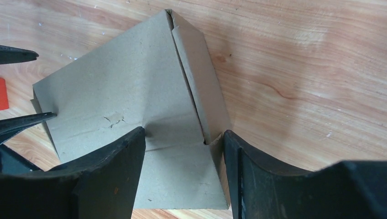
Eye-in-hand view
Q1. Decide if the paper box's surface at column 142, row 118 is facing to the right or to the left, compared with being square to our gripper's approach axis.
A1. To the left.

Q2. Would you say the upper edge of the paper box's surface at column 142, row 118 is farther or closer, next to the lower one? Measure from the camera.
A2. Closer.

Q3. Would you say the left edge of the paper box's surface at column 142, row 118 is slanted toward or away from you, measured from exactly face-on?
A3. Away from me.

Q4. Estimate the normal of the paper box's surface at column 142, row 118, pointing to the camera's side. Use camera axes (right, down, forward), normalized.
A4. [-0.40, 0.18, -0.90]

